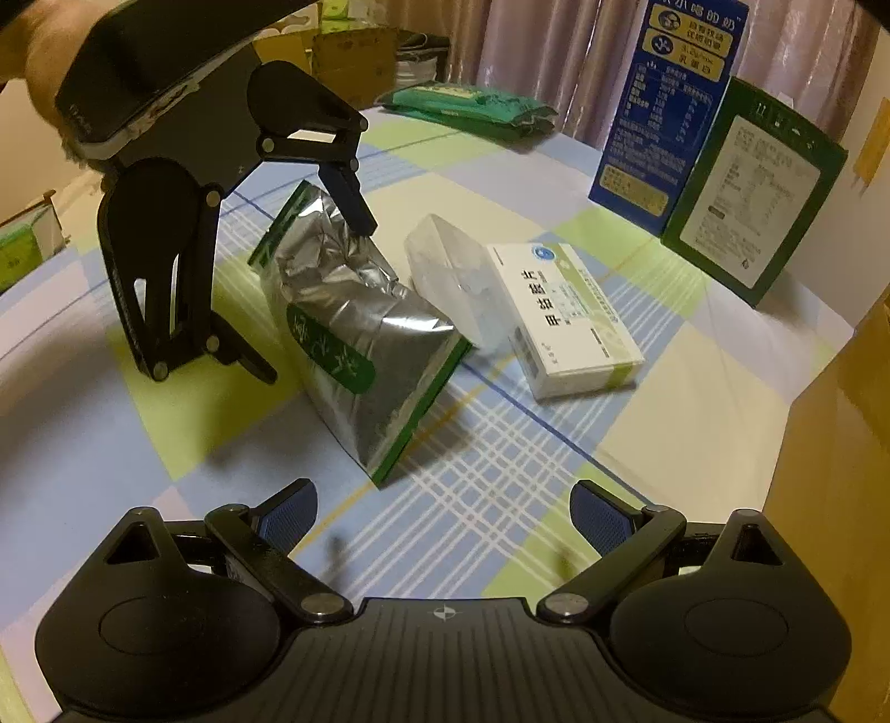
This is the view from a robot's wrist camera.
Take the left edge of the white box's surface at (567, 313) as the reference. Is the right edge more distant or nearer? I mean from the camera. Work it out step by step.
Normal (right, down, forward): x=0.10, y=-0.61, z=-0.78
Result: More distant

